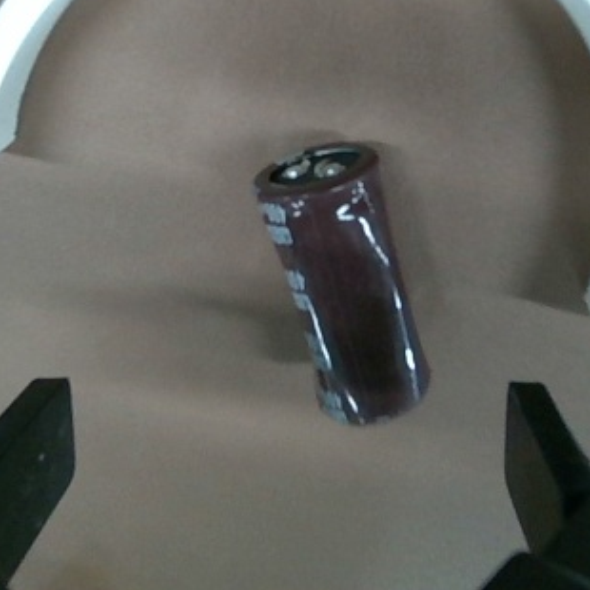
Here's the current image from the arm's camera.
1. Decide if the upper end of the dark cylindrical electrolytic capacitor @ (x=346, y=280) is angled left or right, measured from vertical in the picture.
Left
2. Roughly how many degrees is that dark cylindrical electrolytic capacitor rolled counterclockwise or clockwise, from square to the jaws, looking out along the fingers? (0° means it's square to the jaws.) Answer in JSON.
{"direction": "counterclockwise", "degrees": 13}
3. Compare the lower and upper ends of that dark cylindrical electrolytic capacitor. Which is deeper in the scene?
The lower end
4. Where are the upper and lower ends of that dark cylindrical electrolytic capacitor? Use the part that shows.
(x=311, y=148) and (x=382, y=420)
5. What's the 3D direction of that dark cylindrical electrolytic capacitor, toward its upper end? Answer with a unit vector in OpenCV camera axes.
x=-0.25, y=-0.87, z=-0.43
